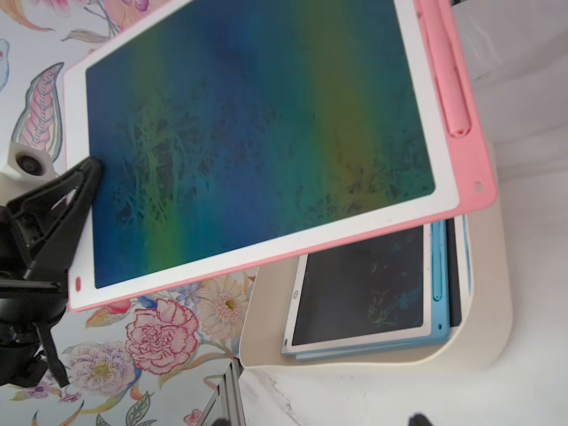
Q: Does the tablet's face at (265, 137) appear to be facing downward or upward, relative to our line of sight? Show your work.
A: Normal (right, down, forward): [-0.44, -0.25, -0.86]
Result: Upward.
